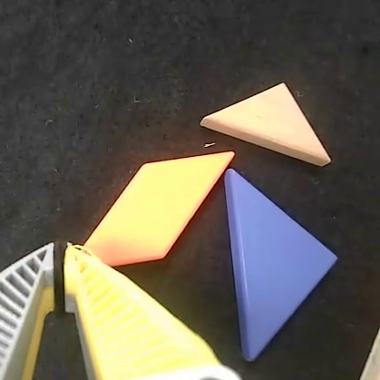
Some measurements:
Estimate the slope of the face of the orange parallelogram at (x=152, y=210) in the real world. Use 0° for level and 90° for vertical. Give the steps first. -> Normal (right, down, forward): (0.23, -0.23, -0.95)
Up: (0.21, -0.22, -0.95)
Result: 1 deg
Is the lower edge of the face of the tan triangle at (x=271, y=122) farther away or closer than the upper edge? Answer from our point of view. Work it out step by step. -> Normal (right, down, forward): (0.17, -0.19, -0.97)
Result: closer
